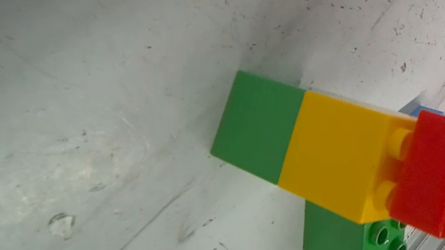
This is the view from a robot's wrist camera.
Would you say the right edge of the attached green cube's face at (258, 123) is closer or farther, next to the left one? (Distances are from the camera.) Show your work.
Normal (right, down, forward): x=-0.79, y=-0.08, z=-0.61
Result: Closer.
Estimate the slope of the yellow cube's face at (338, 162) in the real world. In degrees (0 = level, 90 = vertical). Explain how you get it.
Normal (right, down, forward): x=-0.79, y=-0.12, z=-0.60
Up: x=0.54, y=0.26, z=-0.80
Result: 89°.
